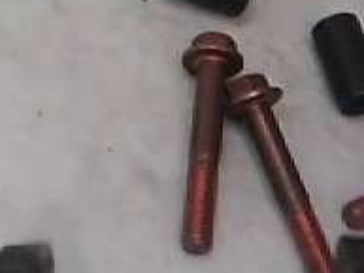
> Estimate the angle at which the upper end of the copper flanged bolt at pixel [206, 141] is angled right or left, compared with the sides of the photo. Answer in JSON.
{"direction": "right", "degrees": 5}
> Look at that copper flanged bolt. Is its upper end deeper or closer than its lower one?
Deeper.
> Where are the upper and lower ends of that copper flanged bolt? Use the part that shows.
[215, 32] and [196, 253]
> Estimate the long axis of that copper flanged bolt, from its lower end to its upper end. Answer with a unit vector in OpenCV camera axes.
[0.09, -0.88, 0.47]
